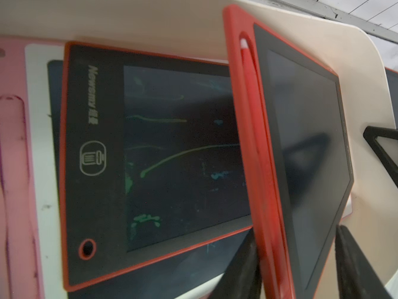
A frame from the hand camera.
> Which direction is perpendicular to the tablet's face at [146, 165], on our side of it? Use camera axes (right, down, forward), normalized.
[0.24, 0.00, -0.97]
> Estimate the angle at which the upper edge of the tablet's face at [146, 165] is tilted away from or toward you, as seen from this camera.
3° toward
